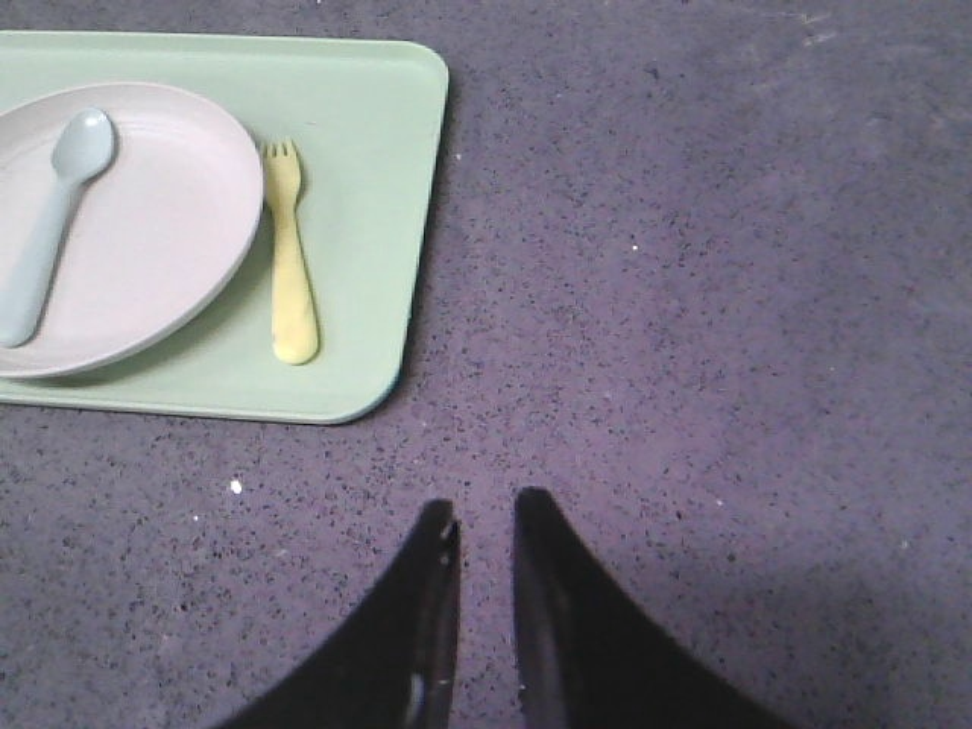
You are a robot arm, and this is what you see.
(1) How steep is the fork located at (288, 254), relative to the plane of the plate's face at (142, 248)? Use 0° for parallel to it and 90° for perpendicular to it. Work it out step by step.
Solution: Ends: lower (298, 364); upper (277, 140)
Axis, upper to lower (right, down, forward): (0.20, 0.86, -0.47)
Other normal: (-0.04, -0.49, -0.87)
Result: 1°
